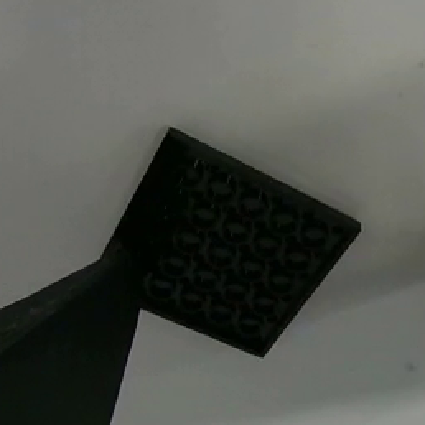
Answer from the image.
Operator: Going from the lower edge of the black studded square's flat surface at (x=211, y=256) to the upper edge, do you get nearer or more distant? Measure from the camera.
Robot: nearer
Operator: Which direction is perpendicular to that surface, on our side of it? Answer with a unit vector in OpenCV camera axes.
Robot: (-0.15, 0.54, -0.83)
